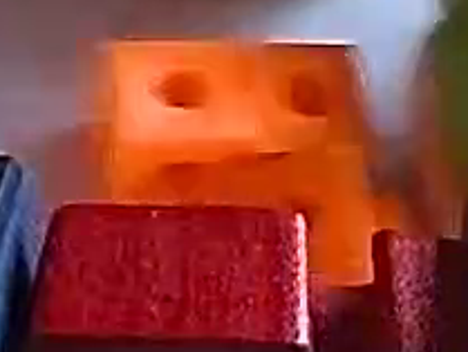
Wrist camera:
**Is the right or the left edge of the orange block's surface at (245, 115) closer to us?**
Left.

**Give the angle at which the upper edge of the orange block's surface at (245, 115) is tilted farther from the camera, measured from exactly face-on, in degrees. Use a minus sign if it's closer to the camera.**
33

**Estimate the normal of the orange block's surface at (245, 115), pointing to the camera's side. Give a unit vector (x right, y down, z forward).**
[0.20, -0.49, -0.85]

